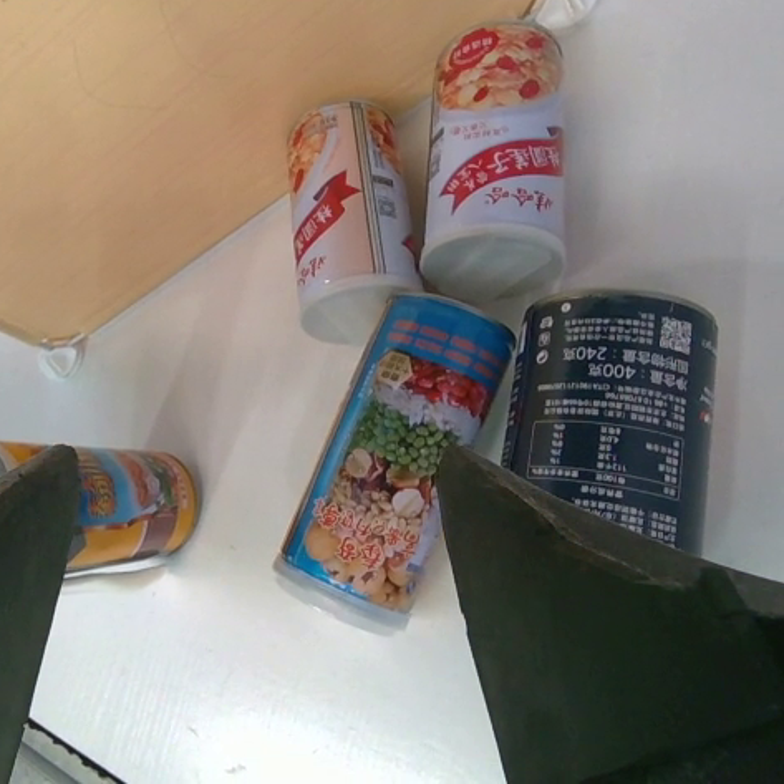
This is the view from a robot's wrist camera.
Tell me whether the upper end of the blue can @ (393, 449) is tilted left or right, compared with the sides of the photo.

right

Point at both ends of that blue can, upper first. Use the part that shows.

(448, 299) and (336, 599)

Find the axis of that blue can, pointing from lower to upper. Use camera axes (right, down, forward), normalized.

x=0.34, y=-0.92, z=0.18

